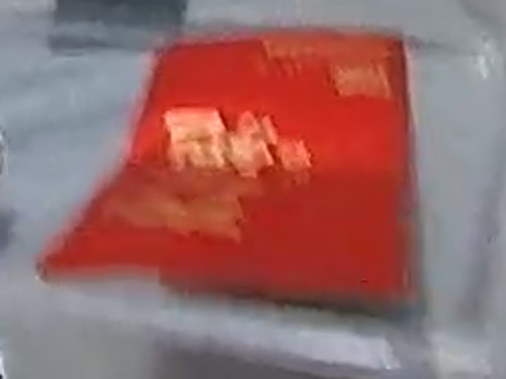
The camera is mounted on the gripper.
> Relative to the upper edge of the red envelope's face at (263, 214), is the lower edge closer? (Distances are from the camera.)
yes
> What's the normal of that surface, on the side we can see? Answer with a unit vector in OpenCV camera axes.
x=-0.02, y=-0.94, z=-0.34
